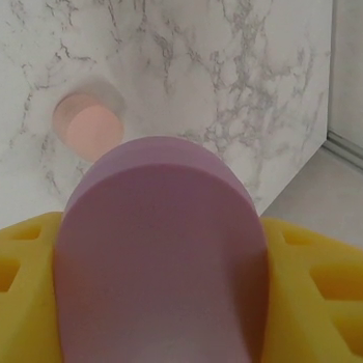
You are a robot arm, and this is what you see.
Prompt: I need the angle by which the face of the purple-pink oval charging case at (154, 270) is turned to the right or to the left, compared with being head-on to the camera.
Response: 3° to the right

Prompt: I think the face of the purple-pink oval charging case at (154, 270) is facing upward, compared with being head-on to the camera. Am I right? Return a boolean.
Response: false

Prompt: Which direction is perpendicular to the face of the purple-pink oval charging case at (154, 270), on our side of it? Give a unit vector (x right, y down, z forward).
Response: x=0.11, y=0.24, z=-0.97

